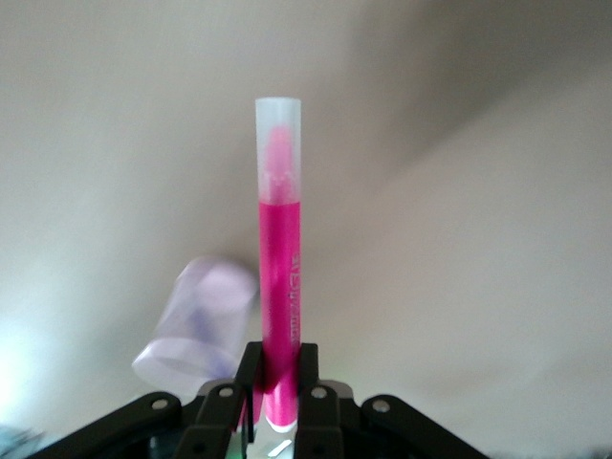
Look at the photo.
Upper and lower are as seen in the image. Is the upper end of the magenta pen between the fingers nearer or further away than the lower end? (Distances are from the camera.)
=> nearer
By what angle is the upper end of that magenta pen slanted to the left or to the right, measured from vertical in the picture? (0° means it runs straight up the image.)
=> 1° to the left
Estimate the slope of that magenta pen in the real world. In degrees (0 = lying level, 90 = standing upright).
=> 30°
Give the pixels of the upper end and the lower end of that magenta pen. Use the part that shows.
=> <278, 97> and <283, 431>
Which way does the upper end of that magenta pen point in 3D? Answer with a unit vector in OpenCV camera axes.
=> x=0.01, y=-0.97, z=-0.26
